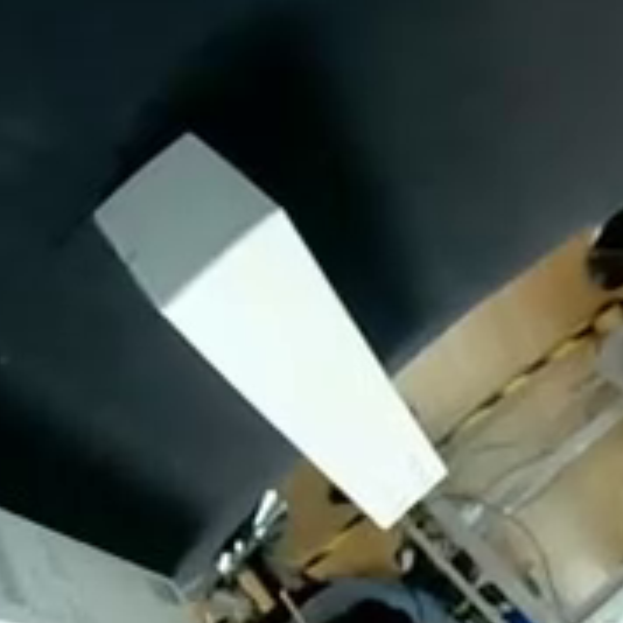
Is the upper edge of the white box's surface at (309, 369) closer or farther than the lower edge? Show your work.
Normal (right, down, forward): x=0.48, y=0.53, z=-0.70
Result: closer

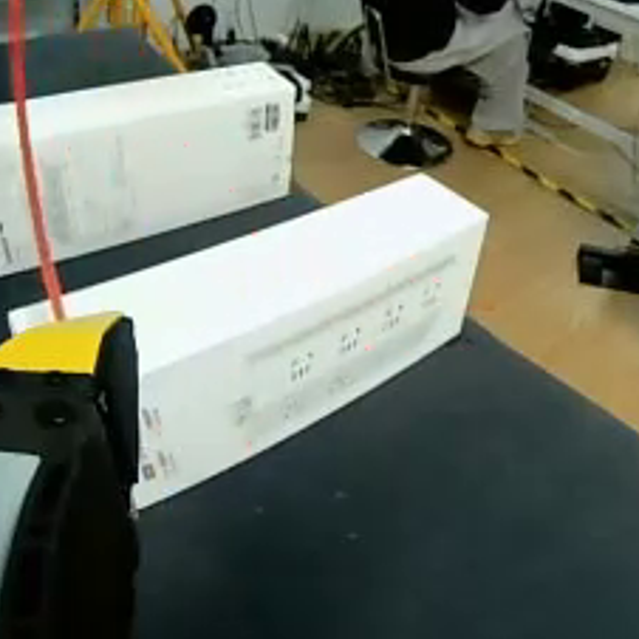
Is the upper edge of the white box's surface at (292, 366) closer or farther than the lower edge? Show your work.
Normal (right, down, forward): x=0.61, y=0.57, z=-0.55
Result: closer

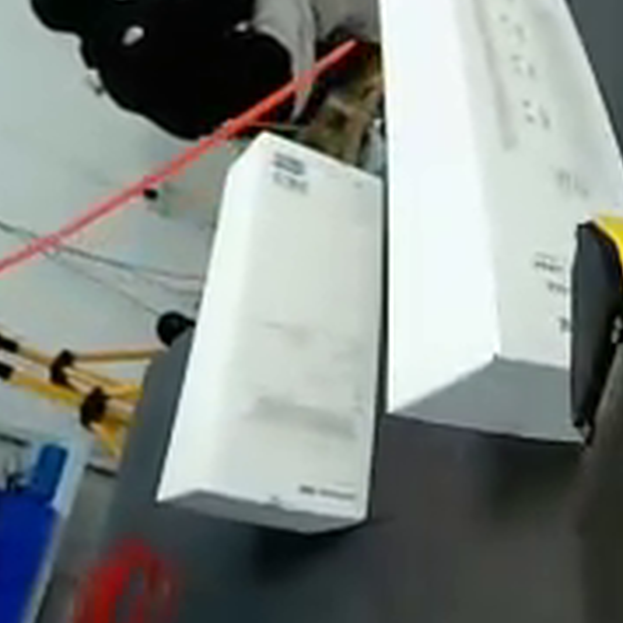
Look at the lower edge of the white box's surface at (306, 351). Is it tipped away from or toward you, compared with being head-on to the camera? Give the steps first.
Normal (right, down, forward): x=0.53, y=-0.37, z=-0.76
Result: toward me

